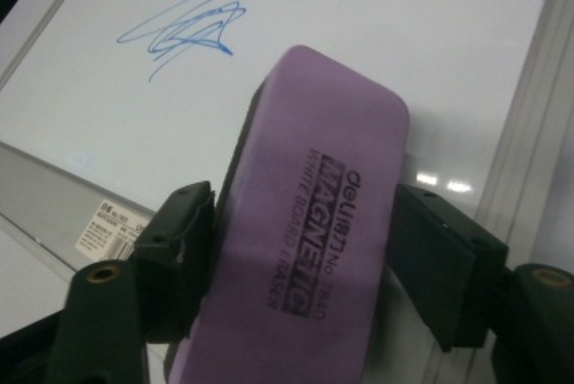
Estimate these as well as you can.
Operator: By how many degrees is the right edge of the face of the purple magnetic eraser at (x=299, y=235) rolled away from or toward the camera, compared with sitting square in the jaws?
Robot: Away by 14°.
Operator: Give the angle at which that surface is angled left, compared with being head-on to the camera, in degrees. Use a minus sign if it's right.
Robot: -19
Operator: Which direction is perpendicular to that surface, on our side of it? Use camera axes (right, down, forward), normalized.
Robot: [0.30, -0.20, -0.93]
